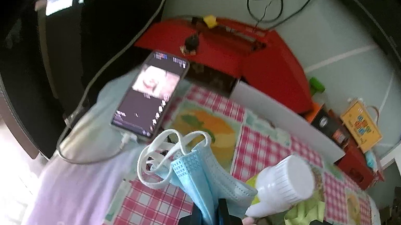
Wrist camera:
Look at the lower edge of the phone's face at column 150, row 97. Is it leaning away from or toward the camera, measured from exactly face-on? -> Toward
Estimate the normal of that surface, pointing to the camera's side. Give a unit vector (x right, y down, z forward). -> [0.27, -0.38, -0.89]
